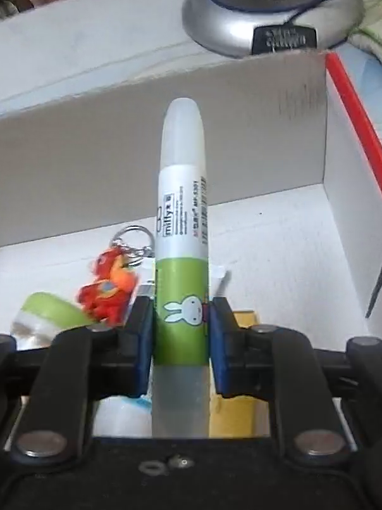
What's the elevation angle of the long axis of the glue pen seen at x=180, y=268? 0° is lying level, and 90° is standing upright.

10°

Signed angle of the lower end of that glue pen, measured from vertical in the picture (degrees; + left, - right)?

1

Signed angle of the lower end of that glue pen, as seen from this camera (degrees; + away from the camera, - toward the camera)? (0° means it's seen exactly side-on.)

-20

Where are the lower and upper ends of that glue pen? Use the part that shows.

x=178, y=437 and x=182, y=98

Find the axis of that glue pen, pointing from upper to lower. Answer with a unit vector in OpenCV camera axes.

(0.00, 0.94, -0.33)

